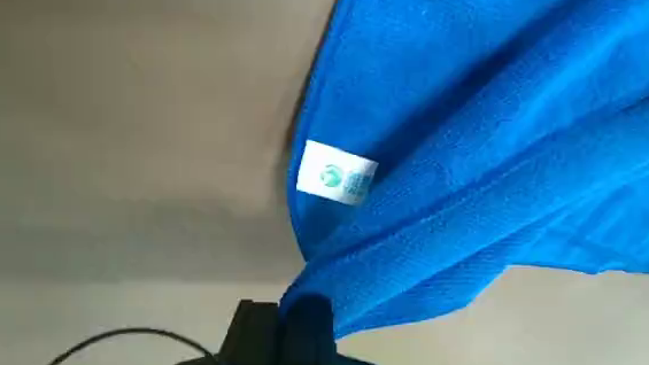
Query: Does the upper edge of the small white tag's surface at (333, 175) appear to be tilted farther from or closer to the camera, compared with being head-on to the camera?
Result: Closer to the camera
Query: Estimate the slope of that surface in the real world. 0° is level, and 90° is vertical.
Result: 8°
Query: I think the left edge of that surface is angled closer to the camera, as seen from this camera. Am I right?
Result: Yes
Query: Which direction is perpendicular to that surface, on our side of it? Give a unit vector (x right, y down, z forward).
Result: x=0.31, y=0.41, z=-0.86
